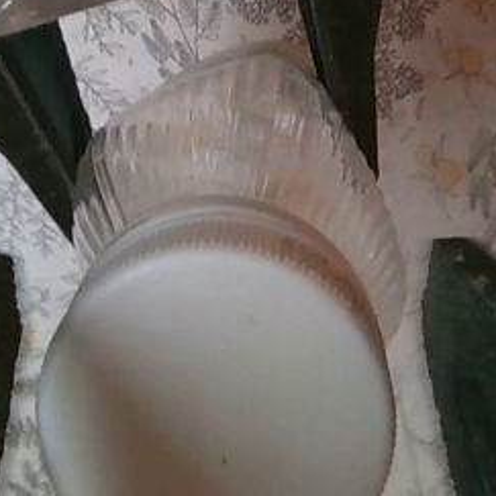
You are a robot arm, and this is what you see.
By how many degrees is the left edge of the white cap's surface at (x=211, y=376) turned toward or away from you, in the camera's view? Away from me by 3 deg
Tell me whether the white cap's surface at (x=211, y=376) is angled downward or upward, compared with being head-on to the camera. Downward
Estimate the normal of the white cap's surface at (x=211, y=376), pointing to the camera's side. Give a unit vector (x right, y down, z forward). x=0.00, y=0.31, z=-0.95
